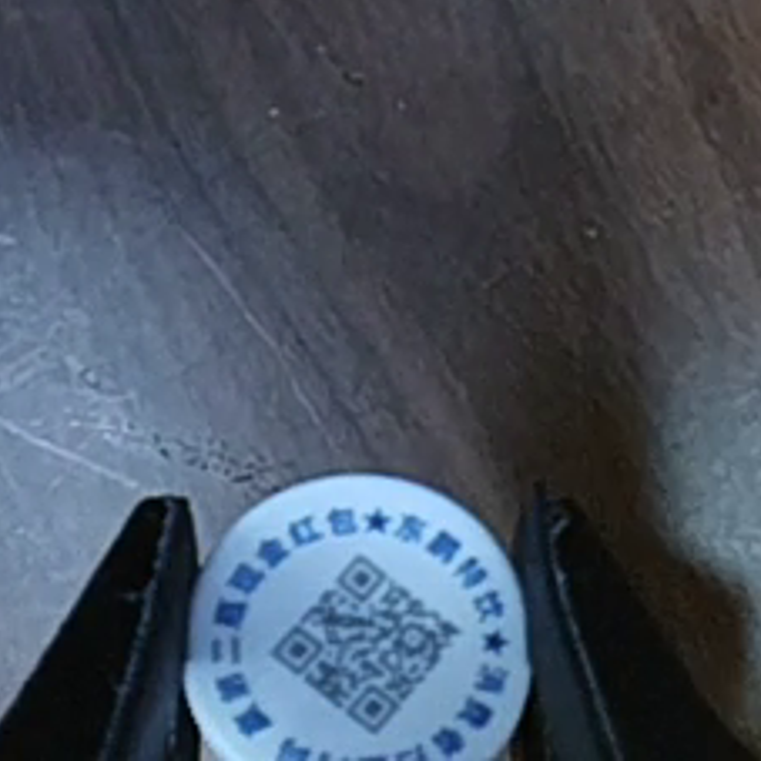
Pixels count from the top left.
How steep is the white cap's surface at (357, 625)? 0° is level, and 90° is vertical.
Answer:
19 deg.
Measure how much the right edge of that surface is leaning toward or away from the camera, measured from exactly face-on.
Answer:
1 deg toward the camera.
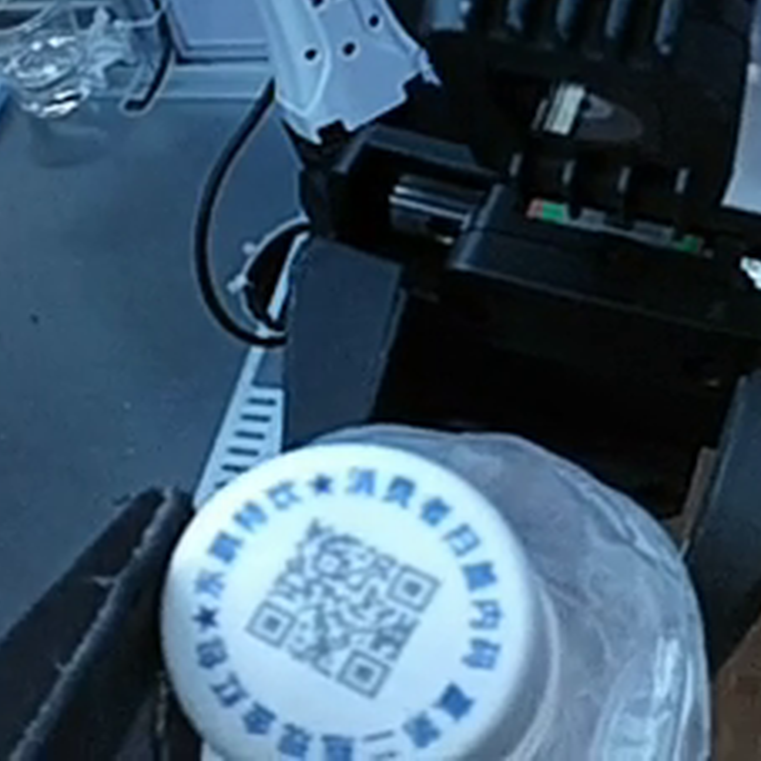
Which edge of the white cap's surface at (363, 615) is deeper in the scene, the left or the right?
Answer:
The left edge.
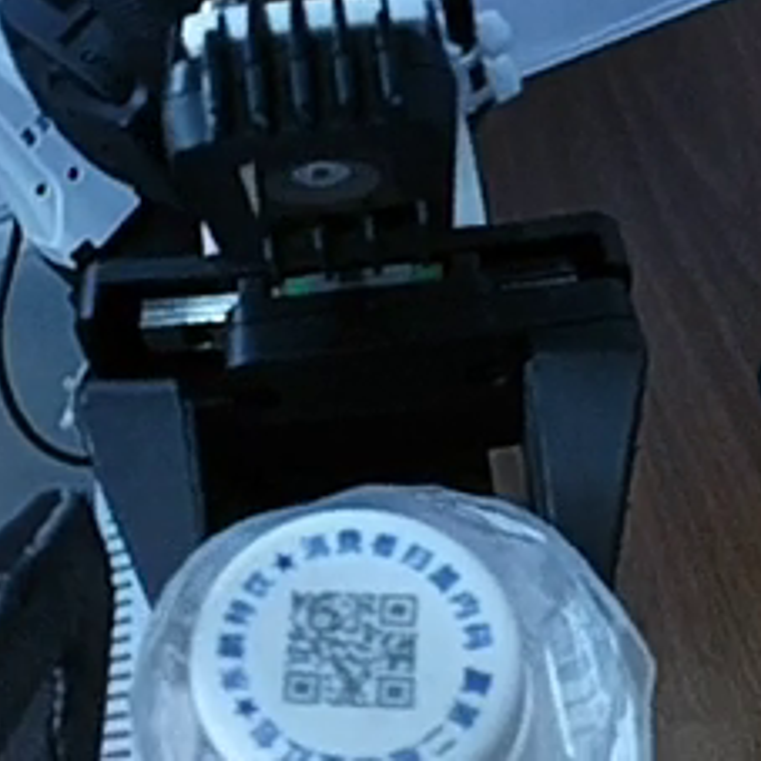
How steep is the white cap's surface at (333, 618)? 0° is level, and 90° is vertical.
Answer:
16 deg.
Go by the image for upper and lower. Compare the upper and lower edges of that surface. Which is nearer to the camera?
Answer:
The lower edge.
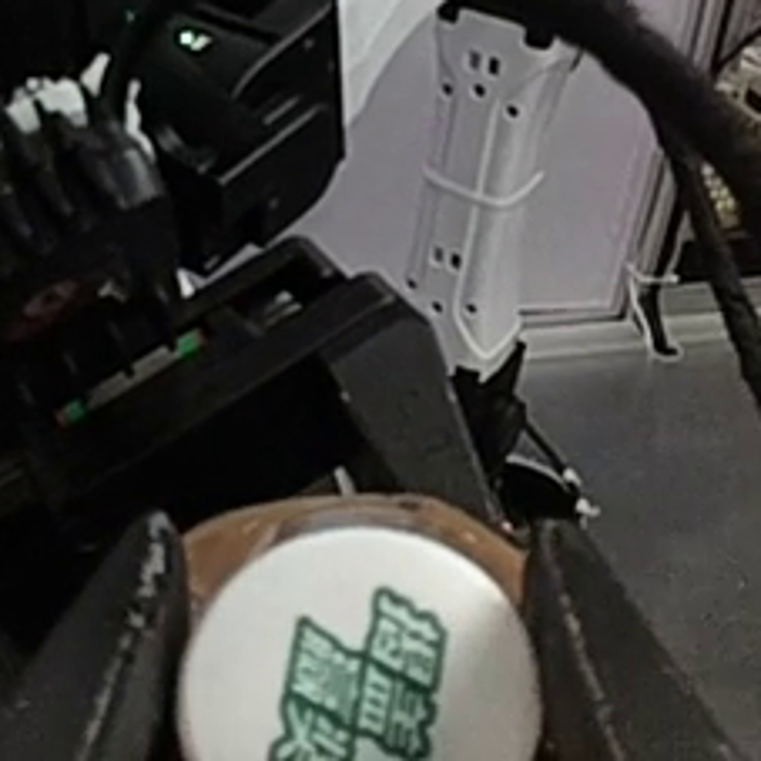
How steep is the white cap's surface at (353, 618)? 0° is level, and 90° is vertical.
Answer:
29 deg.
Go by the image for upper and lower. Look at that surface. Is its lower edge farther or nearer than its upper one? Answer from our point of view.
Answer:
Nearer.
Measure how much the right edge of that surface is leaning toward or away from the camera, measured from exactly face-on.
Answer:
6 deg away from the camera.
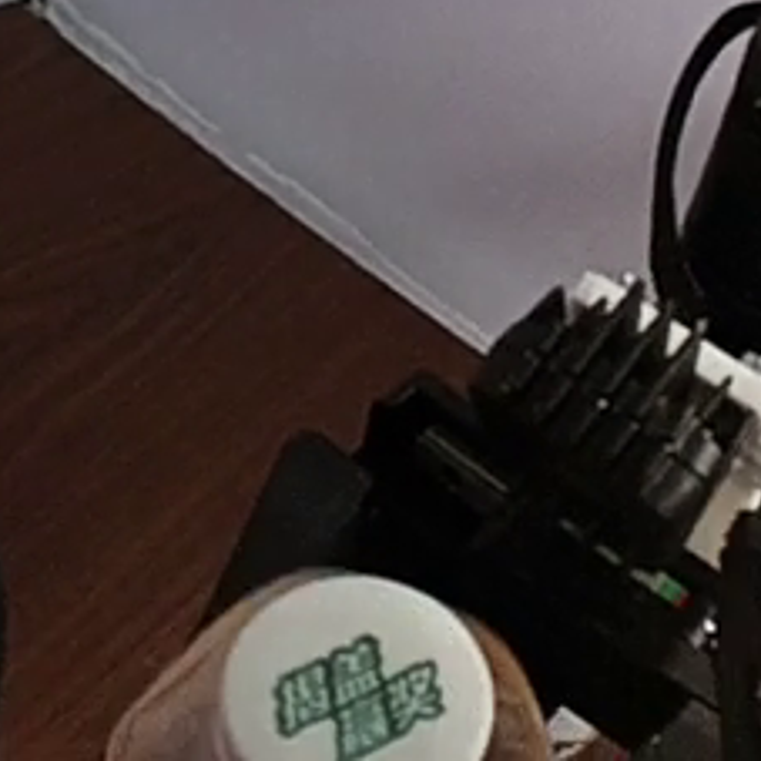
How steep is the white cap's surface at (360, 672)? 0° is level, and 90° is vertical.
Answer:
22 deg.
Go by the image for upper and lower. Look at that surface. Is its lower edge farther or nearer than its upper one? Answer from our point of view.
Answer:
Nearer.
